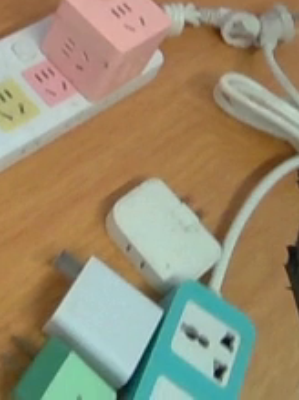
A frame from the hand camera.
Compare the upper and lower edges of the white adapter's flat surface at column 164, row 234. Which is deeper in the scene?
upper
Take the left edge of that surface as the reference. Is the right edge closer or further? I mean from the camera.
further
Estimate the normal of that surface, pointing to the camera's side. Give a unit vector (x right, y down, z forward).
[0.40, -0.48, -0.78]
